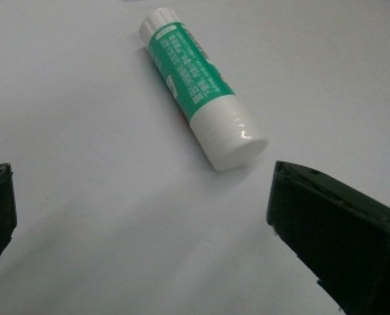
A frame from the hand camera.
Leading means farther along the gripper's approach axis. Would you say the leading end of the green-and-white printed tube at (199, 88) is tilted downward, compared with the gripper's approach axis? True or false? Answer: false
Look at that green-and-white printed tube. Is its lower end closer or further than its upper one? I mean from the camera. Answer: closer
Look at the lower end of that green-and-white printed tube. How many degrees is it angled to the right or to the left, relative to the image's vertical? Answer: 32° right
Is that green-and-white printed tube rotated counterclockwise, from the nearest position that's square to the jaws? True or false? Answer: true
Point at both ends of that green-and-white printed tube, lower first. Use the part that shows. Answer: (245, 162) and (151, 13)
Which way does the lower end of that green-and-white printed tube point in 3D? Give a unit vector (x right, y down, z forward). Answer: x=0.43, y=0.83, z=-0.35
